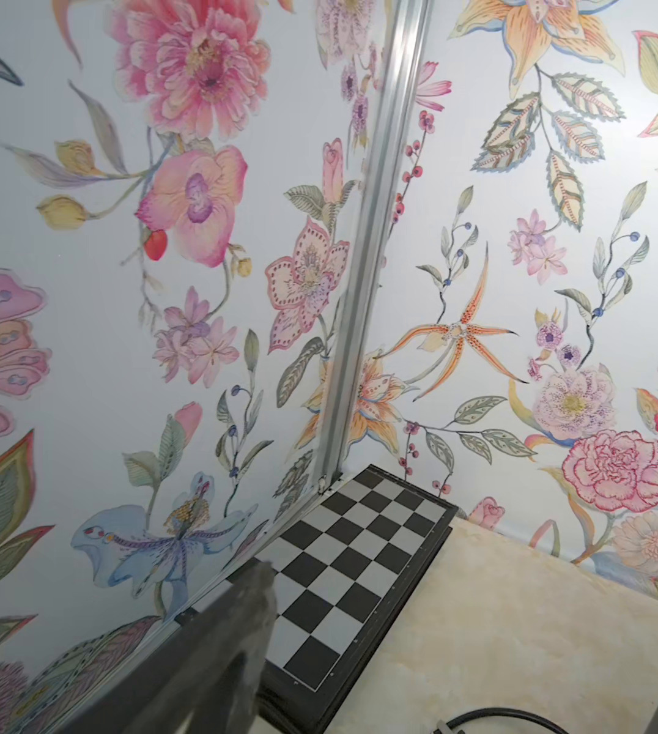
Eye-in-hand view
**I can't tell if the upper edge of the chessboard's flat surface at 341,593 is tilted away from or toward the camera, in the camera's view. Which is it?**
away

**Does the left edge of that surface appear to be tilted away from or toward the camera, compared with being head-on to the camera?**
toward

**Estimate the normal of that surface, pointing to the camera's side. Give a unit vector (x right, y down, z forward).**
[0.16, -0.91, -0.38]

